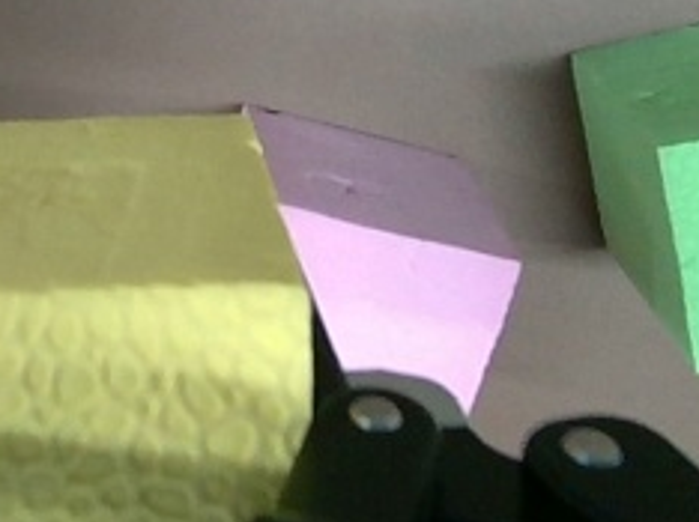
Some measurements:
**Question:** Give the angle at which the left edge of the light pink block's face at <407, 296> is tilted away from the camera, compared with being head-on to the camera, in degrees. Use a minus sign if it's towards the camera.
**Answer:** -11

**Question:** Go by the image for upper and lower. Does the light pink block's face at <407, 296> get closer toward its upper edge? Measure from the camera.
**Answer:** yes

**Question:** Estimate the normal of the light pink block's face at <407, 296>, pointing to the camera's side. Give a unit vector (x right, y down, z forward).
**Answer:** x=0.13, y=0.46, z=-0.88

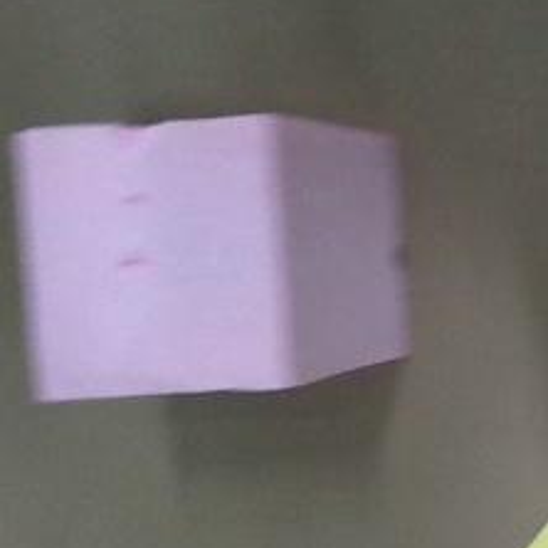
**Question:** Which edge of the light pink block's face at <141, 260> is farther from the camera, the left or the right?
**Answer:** left

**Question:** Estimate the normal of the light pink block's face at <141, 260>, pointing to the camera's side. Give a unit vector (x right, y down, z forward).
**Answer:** x=-0.48, y=0.02, z=-0.88

